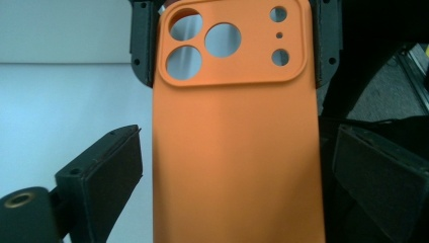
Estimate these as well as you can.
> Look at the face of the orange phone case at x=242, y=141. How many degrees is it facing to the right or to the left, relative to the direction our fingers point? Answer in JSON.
{"direction": "left", "degrees": 4}
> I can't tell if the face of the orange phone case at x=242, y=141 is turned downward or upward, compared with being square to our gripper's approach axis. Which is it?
Up.
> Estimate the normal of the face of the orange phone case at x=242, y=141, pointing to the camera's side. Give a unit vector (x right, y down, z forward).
(-0.06, -0.12, -0.99)
